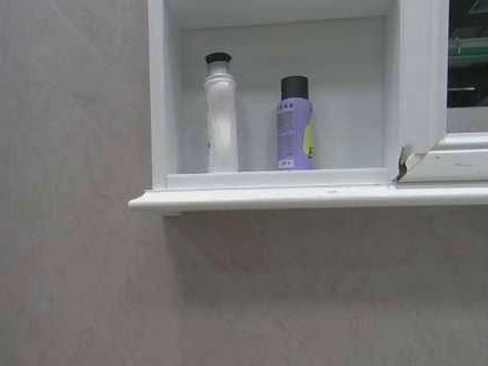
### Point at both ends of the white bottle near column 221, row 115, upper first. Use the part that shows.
column 218, row 53 and column 224, row 172

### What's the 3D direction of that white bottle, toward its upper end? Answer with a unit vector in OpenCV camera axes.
x=-0.04, y=-0.99, z=0.13

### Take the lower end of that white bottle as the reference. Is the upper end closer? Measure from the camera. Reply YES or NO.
NO

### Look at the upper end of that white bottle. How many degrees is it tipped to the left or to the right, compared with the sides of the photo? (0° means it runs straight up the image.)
Left by 3 degrees

